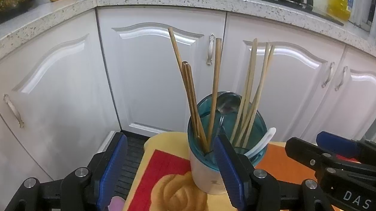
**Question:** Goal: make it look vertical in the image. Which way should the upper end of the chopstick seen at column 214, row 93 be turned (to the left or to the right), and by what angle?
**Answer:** Turn it 6 deg left

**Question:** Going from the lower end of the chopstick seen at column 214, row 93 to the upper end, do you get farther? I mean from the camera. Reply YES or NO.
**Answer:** NO

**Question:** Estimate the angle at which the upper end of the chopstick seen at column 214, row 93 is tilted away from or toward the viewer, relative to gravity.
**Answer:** 29 deg away

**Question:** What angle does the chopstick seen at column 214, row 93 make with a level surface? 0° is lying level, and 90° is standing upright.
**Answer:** 61 deg

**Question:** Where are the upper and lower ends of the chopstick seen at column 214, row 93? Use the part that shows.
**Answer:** column 219, row 38 and column 207, row 148

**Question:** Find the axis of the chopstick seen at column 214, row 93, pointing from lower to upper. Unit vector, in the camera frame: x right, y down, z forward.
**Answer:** x=0.08, y=-0.97, z=-0.21

